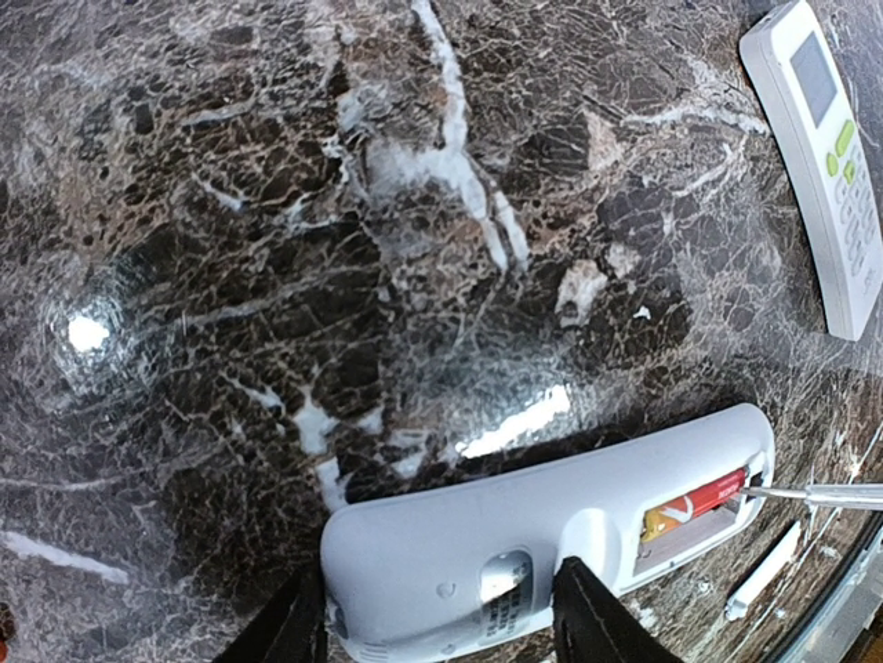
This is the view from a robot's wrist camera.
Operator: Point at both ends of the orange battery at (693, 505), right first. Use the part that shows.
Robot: (747, 475) and (637, 531)
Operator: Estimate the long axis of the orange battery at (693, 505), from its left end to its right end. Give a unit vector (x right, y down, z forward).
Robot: x=0.94, y=-0.14, z=0.31
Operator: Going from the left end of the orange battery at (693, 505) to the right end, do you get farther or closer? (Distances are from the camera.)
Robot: Farther
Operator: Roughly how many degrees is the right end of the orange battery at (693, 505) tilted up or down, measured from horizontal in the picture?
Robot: Up by 27 degrees
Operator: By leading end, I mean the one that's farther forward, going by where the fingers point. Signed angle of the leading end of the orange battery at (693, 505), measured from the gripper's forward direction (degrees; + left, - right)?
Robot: -71
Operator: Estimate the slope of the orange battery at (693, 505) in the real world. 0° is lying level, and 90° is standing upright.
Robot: 2 degrees
